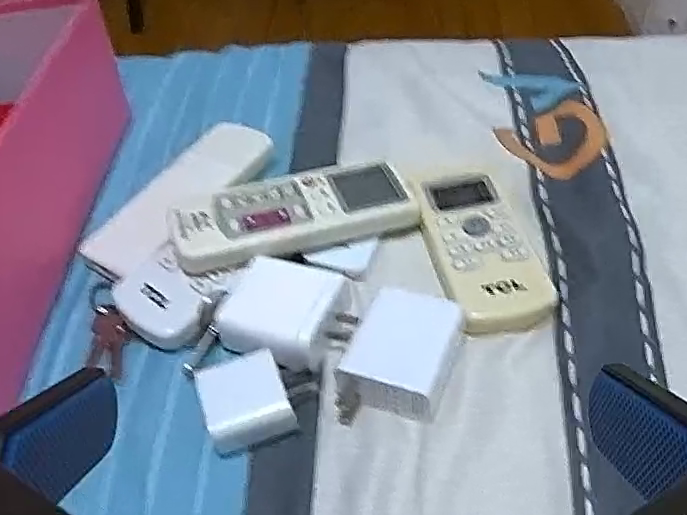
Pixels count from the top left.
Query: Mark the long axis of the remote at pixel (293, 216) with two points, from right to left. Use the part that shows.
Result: (414, 188) and (172, 244)
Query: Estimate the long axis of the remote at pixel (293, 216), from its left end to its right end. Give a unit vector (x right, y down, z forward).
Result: [0.94, -0.24, 0.26]
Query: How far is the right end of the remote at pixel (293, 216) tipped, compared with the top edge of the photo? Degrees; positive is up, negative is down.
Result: 13
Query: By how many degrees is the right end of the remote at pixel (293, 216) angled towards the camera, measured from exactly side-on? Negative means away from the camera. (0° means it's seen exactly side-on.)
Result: -12
